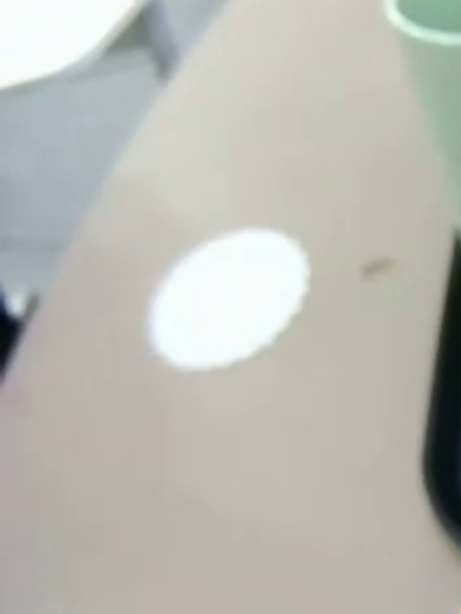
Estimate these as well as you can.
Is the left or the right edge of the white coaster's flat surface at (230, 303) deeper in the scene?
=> Left.
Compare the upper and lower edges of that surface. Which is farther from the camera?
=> Upper.
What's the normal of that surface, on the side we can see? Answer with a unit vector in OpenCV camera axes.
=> (-0.40, -0.65, -0.65)
